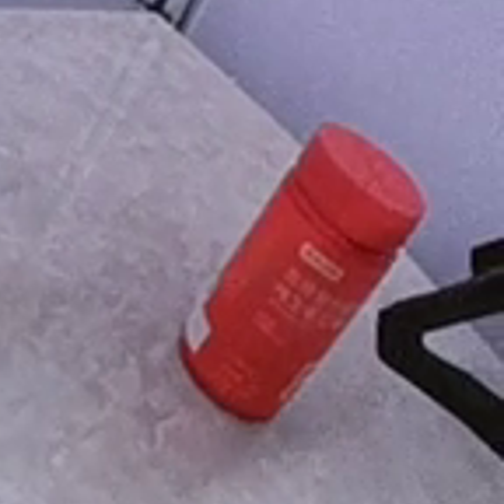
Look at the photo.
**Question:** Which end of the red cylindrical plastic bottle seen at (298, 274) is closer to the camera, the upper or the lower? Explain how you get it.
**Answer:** Ends: upper (380, 148); lower (209, 396)
Axis, lower to upper (right, down, forward): x=0.54, y=-0.74, z=-0.41
Result: Upper

